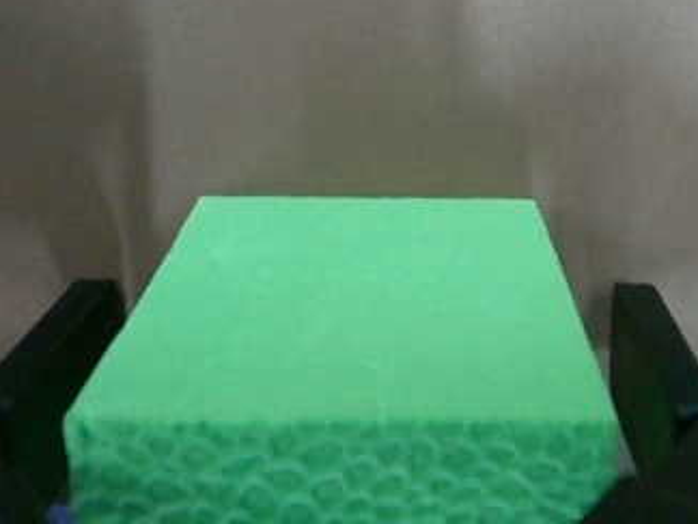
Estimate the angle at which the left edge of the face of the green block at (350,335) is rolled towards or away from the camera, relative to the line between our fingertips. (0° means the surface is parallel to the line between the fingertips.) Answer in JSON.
{"direction": "towards", "degrees": 2}

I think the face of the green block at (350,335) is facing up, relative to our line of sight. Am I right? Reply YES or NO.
YES

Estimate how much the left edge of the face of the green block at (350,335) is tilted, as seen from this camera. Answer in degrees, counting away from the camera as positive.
1

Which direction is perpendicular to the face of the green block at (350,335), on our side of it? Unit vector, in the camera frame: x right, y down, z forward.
x=-0.01, y=-0.87, z=-0.49

